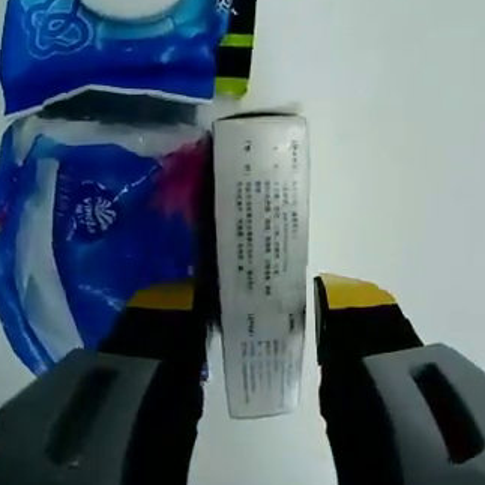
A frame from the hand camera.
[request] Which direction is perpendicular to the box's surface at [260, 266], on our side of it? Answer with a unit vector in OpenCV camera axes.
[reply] [0.07, 0.17, -0.98]
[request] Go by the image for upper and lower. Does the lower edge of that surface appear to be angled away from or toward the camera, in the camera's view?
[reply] away from the camera
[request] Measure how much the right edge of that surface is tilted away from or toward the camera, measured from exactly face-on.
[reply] 8° away from the camera
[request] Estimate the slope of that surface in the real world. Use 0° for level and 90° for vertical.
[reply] 9°
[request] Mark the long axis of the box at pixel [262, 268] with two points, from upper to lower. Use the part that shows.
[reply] [261, 114] and [263, 418]
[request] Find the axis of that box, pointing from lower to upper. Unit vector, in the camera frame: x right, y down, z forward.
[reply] [-0.01, -0.98, -0.18]
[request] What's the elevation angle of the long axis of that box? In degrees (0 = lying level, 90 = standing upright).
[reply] 8°
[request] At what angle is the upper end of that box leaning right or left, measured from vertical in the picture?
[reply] 0°
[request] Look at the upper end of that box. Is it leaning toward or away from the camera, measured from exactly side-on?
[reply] toward the camera
